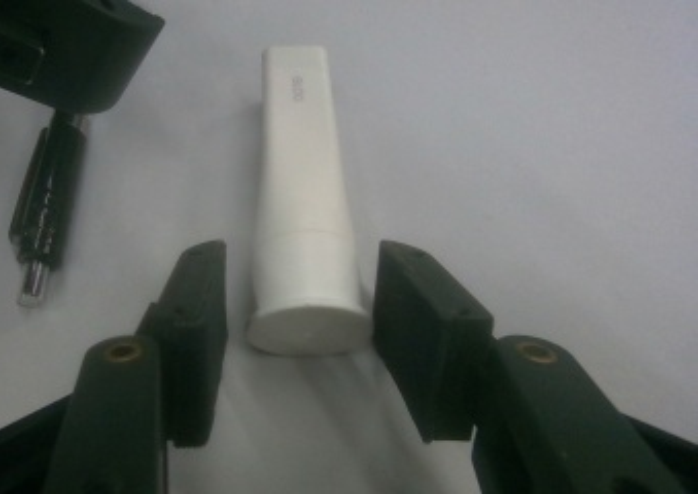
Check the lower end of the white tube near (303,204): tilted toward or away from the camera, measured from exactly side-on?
toward

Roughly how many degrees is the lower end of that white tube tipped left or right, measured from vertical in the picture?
right by 3 degrees

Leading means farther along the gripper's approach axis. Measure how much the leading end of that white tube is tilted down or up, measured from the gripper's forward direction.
up by 39 degrees

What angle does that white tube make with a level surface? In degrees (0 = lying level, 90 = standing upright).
2 degrees

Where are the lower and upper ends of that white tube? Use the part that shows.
(311,354) and (295,46)

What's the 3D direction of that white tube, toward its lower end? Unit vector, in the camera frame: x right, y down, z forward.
[0.09, 0.84, -0.54]

